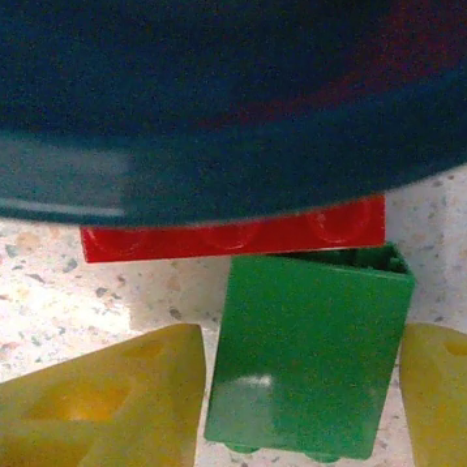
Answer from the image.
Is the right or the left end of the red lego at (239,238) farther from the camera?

Left

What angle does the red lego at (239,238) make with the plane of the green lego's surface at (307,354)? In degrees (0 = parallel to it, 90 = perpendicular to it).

4 degrees

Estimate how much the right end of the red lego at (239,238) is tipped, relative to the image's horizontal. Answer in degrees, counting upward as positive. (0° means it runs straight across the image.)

5

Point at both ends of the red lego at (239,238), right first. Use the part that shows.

(386,225) and (81,250)

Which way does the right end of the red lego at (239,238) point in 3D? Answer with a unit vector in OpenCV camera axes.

x=0.98, y=-0.07, z=-0.20

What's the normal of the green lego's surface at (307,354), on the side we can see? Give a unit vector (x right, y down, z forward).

x=-0.09, y=0.37, z=-0.92

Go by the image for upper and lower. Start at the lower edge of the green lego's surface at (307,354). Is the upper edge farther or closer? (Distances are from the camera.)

Closer

